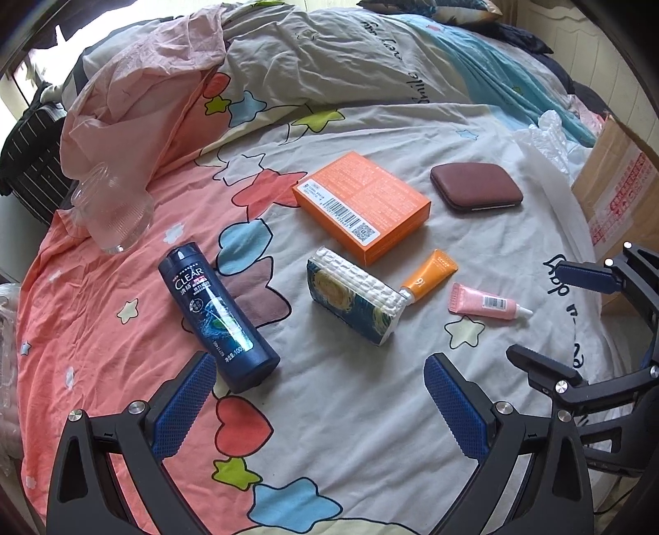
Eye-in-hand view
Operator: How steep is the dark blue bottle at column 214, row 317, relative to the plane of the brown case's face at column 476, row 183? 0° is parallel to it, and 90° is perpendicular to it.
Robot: 0°.
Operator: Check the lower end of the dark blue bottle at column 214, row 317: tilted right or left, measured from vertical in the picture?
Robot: Right.
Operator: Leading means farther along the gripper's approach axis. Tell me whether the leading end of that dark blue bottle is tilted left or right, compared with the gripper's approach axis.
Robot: Left.
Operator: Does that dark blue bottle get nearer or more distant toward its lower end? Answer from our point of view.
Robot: Nearer.
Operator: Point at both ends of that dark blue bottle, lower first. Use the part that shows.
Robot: column 260, row 382 and column 175, row 248
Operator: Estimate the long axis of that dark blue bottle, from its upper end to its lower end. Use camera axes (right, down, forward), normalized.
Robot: [0.67, 0.64, -0.38]
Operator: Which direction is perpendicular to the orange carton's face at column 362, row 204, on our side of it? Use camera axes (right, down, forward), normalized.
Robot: [-0.16, -0.48, -0.86]
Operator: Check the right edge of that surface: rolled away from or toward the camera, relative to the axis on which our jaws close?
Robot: Toward the camera.
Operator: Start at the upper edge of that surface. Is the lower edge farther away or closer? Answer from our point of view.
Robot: Closer.
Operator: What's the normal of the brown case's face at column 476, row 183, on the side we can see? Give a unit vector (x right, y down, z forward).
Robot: [-0.08, -0.46, -0.88]
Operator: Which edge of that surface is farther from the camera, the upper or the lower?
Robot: The upper edge.
